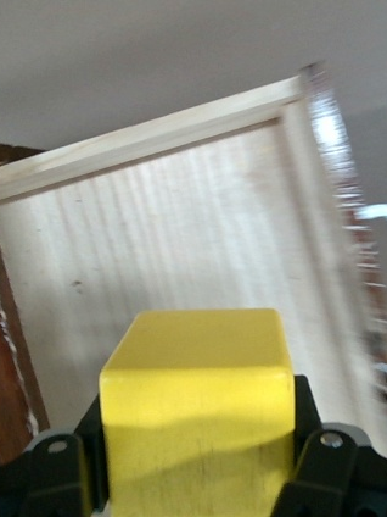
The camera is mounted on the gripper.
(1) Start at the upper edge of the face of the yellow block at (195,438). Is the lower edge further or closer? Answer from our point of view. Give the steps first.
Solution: Normal (right, down, forward): x=-0.07, y=0.13, z=-0.99
Result: Further.
